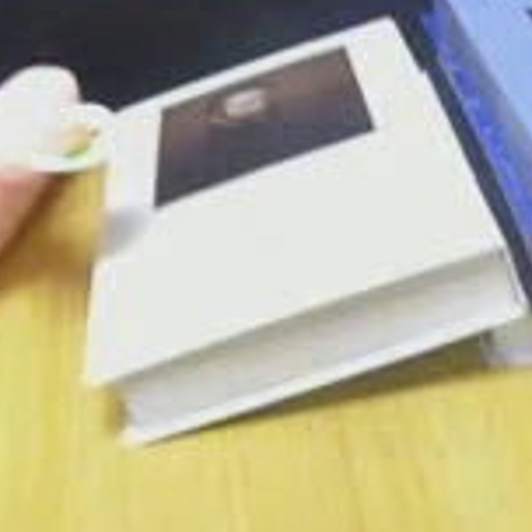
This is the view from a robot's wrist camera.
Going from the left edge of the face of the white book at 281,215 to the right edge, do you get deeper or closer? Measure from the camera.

closer

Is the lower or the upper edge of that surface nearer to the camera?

lower

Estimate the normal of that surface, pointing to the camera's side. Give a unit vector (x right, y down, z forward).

x=-0.38, y=-0.76, z=-0.52

